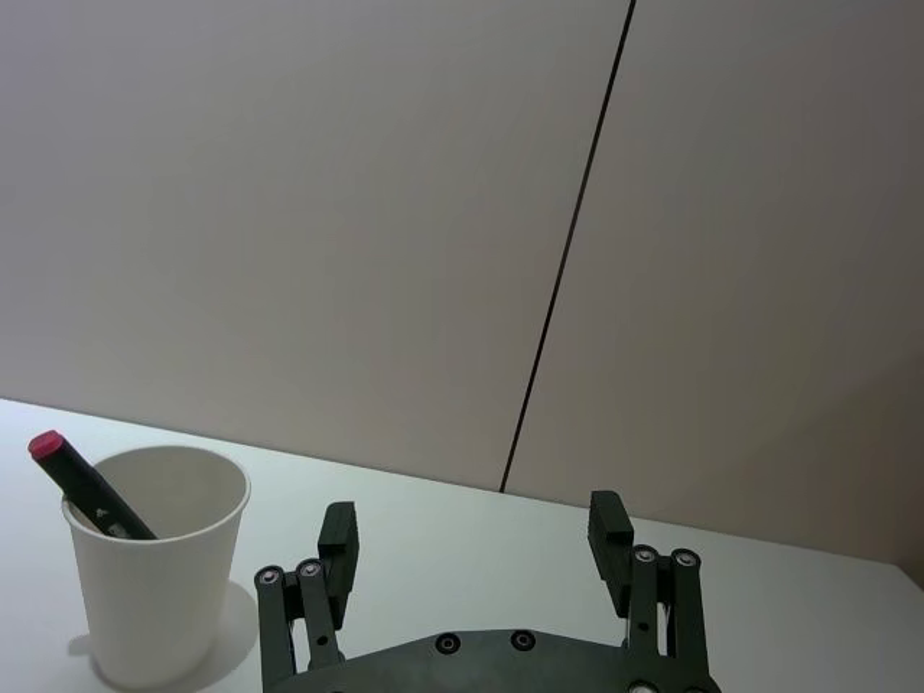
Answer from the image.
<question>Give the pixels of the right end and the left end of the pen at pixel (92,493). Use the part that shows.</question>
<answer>(146,545) and (35,437)</answer>
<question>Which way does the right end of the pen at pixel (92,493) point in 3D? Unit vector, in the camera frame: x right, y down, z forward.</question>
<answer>(0.31, 0.78, 0.54)</answer>
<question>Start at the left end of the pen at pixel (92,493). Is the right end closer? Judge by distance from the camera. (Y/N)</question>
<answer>N</answer>
